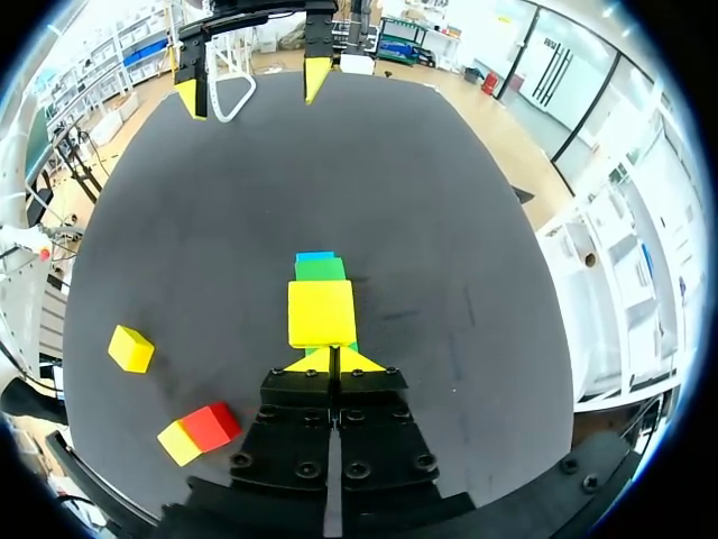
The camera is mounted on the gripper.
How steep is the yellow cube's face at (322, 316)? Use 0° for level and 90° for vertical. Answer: 8°
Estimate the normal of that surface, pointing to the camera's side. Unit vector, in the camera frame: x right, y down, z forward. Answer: [0.06, -0.33, -0.94]
